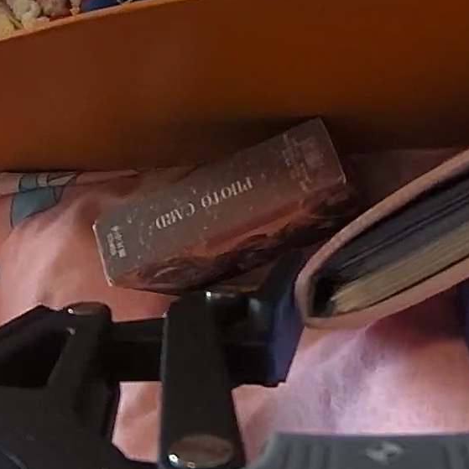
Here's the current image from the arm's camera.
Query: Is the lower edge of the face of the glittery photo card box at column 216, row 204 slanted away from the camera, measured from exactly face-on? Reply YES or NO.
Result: NO
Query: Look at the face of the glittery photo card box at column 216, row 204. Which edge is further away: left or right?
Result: Left.
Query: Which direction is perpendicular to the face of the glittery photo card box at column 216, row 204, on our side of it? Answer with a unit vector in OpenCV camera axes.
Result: x=-0.44, y=-0.18, z=-0.88
